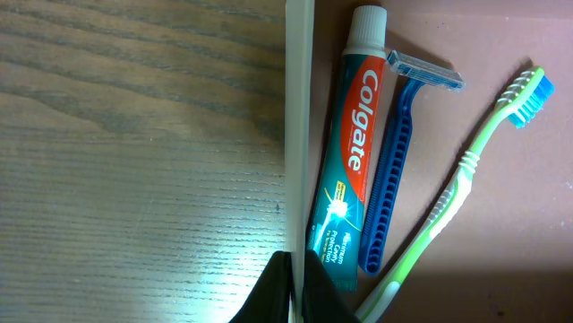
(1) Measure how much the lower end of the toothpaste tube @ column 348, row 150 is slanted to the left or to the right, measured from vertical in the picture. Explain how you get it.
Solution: Ends: lower column 326, row 286; upper column 371, row 5
Result: left by 9 deg
